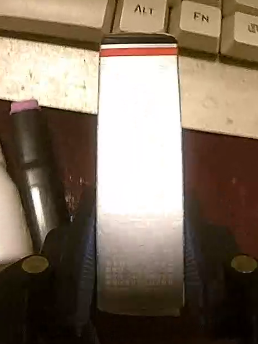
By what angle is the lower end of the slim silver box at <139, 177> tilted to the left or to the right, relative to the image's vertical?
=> Right by 2 degrees
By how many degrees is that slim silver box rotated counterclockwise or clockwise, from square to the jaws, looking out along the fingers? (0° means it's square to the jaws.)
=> CCW by 2 degrees
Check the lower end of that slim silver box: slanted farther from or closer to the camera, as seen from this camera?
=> Closer
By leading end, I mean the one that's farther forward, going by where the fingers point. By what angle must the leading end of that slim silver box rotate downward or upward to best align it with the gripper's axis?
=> Turn it down by 55 degrees
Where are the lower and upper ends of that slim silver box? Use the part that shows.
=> <144, 317> and <134, 35>
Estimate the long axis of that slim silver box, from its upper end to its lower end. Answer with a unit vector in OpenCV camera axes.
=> (0.03, 0.99, -0.17)
